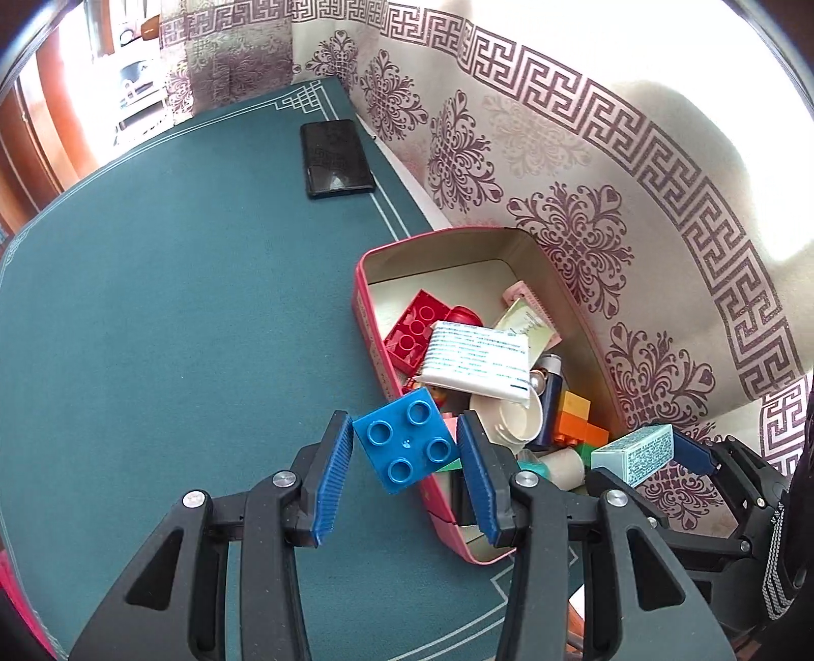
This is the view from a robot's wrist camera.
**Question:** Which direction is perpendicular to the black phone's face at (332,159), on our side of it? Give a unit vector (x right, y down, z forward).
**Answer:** [0.20, -0.36, -0.91]

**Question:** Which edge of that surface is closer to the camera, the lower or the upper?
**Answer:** Lower

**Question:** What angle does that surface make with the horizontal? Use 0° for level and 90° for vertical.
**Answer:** 2°

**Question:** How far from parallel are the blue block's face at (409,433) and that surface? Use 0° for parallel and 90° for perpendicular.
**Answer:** 16°

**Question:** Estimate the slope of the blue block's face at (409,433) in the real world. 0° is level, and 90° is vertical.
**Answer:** 17°

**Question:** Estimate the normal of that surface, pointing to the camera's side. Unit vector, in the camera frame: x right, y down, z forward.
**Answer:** [0.06, -0.13, -0.99]

